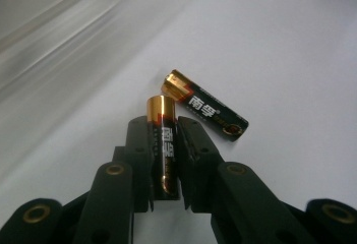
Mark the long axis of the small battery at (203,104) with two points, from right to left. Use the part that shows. (242,133) and (166,77)
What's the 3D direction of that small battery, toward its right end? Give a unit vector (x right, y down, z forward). x=0.79, y=0.61, z=-0.04
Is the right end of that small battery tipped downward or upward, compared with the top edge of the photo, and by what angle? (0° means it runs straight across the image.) Down by 36°.
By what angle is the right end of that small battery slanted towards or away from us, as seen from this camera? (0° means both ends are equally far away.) 0°.
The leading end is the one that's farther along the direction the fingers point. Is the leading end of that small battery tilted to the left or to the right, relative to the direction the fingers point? Left.
